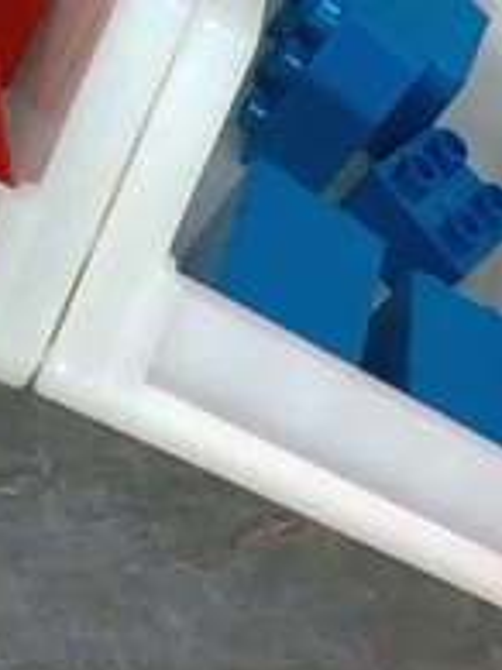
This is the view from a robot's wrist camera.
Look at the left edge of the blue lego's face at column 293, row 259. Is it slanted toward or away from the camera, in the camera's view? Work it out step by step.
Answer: Normal (right, down, forward): (0.48, -0.55, -0.69)
Result: Toward
